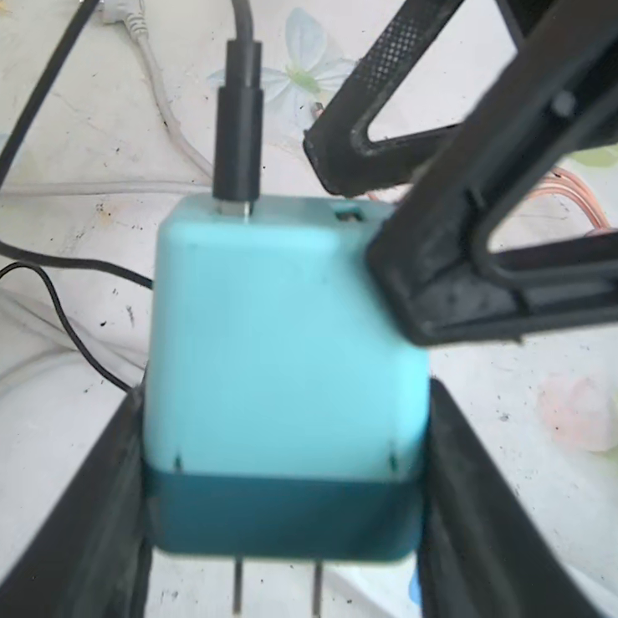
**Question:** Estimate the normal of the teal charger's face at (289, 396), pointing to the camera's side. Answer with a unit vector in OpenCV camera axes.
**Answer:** (0.04, 0.29, -0.96)

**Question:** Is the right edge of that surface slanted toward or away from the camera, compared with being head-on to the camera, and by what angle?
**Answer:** 1° away from the camera

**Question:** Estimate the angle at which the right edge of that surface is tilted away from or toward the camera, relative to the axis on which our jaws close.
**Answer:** 1° toward the camera

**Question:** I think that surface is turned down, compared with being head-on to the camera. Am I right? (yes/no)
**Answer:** yes

